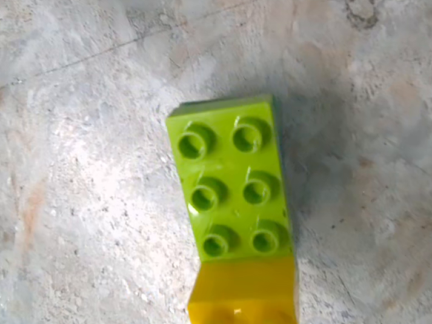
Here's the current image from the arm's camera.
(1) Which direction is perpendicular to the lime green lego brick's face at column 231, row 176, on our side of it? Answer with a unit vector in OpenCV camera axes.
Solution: [-0.13, 0.34, -0.93]
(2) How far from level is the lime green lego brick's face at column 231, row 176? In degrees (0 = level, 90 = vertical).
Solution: 13°
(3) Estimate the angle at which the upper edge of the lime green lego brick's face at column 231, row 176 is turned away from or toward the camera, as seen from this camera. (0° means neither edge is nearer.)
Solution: toward the camera by 22°
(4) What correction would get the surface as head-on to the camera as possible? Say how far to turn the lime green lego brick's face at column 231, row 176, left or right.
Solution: turn it right by 6°
